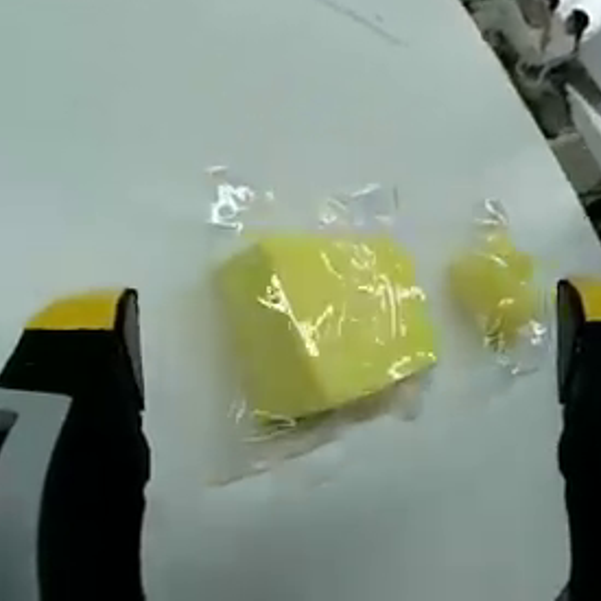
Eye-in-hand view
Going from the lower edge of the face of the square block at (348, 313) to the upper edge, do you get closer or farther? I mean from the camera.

farther

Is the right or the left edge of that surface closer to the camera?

left

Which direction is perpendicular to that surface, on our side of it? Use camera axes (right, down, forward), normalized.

(0.61, -0.33, -0.72)

